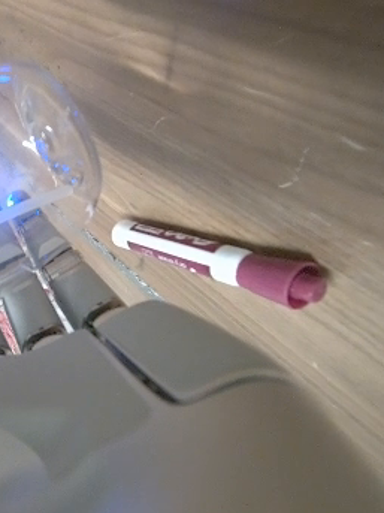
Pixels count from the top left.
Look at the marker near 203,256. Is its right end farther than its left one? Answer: nope
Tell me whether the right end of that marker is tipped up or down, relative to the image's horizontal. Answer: down
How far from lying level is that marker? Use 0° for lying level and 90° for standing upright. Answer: 1°
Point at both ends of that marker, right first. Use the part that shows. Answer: 324,294 and 113,228
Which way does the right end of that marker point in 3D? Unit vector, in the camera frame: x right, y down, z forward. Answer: (0.70, 0.26, -0.66)
